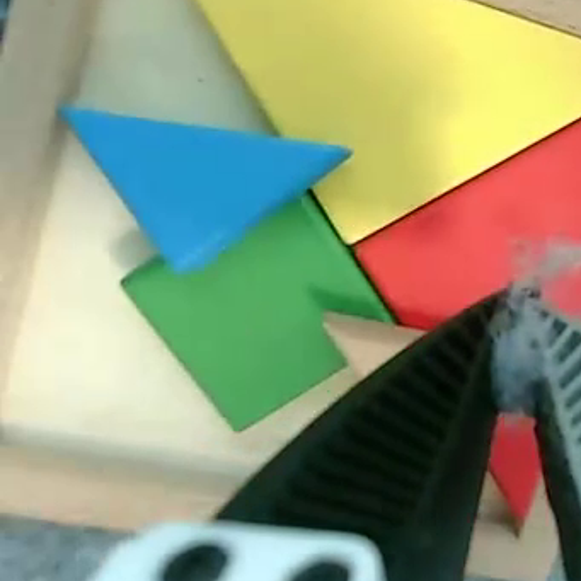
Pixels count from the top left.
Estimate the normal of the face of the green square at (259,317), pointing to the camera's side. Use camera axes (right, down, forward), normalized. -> (-0.08, 0.28, -0.96)
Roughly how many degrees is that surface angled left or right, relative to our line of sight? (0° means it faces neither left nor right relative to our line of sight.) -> 7 deg left.
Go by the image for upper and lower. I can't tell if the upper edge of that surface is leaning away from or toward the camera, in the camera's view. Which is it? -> Toward the camera.
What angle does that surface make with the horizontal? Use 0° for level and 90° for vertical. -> 1 deg.
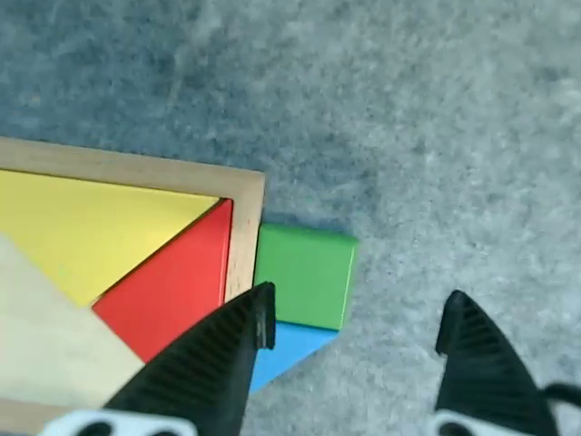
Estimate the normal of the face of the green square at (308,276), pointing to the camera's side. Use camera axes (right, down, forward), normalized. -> (-0.06, 0.25, -0.97)
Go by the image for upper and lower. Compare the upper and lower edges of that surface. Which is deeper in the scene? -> The lower edge.
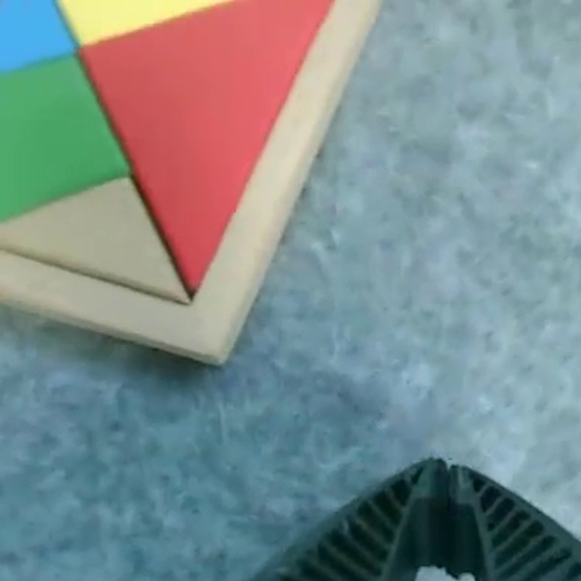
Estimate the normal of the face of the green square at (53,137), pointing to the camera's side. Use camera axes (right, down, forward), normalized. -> (-0.10, -0.35, -0.93)
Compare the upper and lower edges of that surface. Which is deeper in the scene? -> The upper edge.
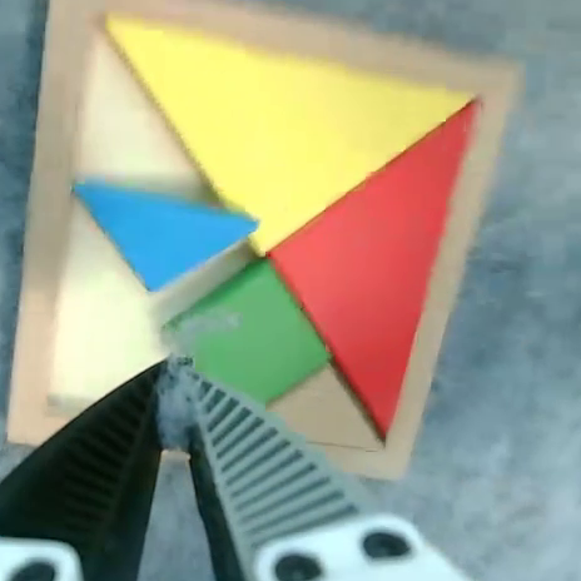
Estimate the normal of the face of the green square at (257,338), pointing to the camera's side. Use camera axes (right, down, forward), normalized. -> (0.27, 0.22, -0.94)
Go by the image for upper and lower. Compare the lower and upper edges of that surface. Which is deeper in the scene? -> The lower edge.
